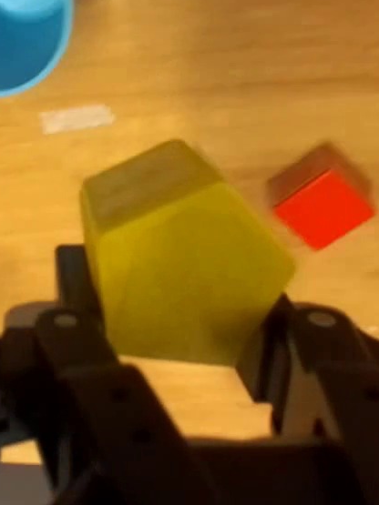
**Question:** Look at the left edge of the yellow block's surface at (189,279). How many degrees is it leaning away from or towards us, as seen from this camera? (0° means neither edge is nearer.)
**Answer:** Towards by 12°.

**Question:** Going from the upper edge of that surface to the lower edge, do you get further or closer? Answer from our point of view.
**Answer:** Further.

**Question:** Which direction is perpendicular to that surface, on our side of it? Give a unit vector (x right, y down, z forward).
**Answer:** [0.19, 0.36, -0.91]

